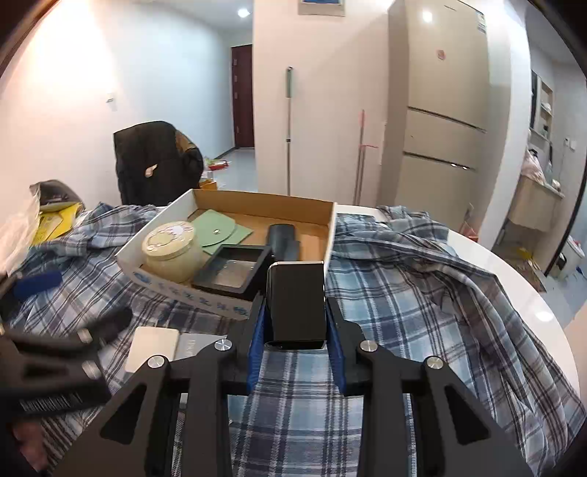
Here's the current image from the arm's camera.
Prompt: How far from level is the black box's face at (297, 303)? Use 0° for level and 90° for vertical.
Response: 25°

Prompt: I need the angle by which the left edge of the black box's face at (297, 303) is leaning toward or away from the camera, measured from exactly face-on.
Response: 0°

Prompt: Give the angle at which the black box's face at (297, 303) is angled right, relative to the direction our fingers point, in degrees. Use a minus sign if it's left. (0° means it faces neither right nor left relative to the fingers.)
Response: -1

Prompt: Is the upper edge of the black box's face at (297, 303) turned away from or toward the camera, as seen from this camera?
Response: Away from the camera

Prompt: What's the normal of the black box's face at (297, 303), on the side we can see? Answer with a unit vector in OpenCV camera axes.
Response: x=-0.01, y=-0.51, z=-0.86

